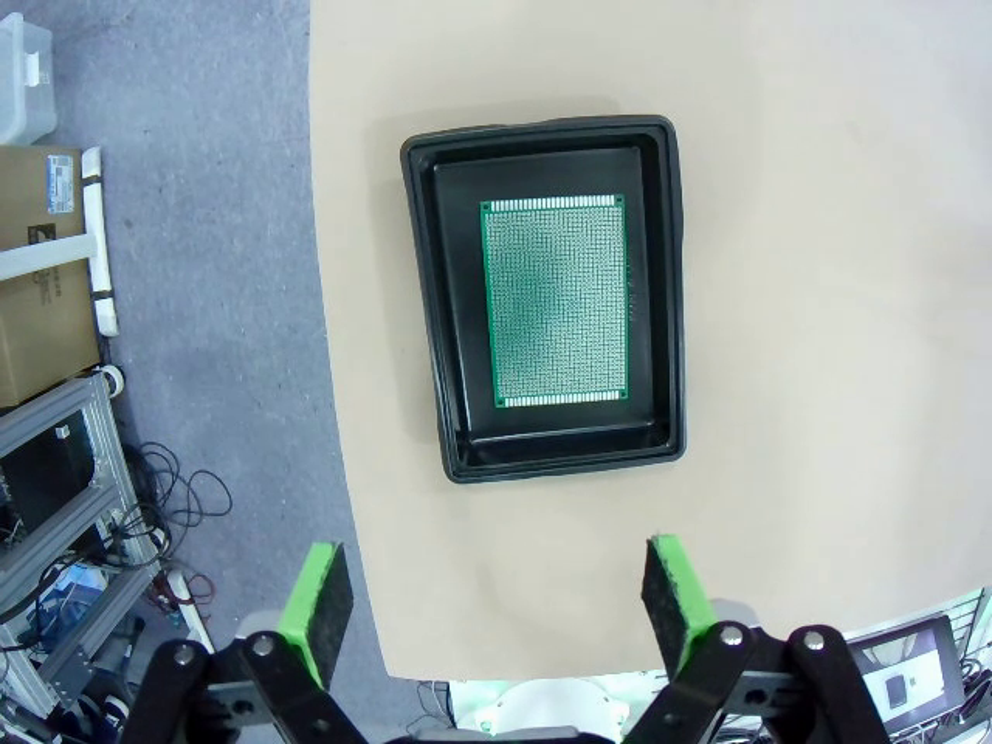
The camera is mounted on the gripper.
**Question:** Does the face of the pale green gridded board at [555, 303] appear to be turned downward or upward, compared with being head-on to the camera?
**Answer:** downward

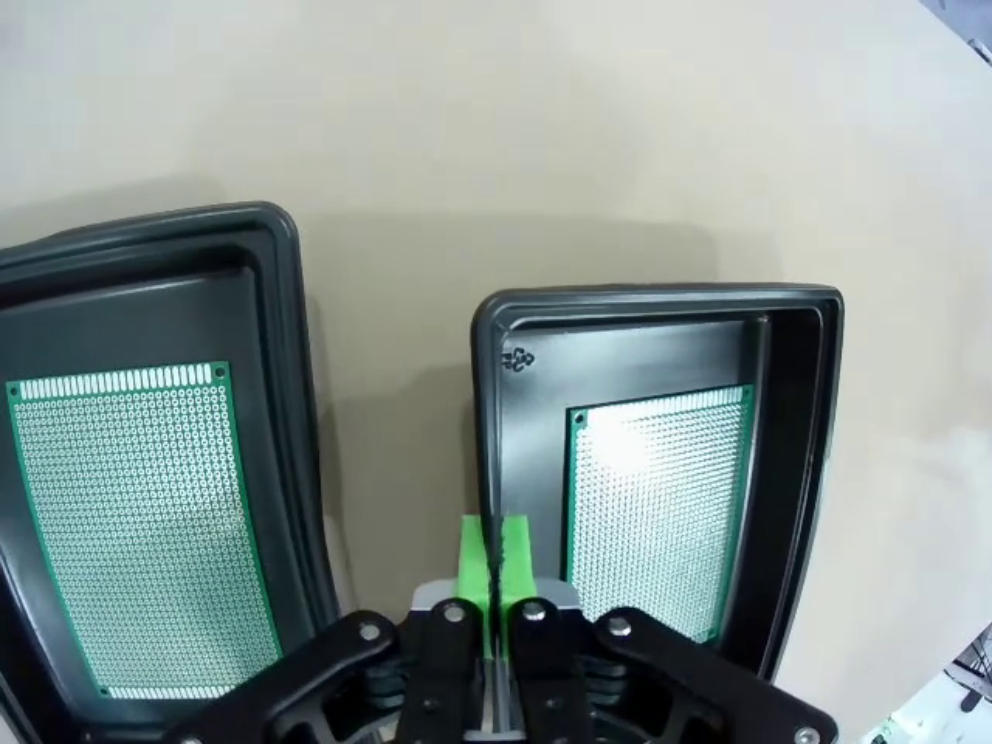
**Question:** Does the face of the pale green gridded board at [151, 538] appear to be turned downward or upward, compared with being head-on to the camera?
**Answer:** downward

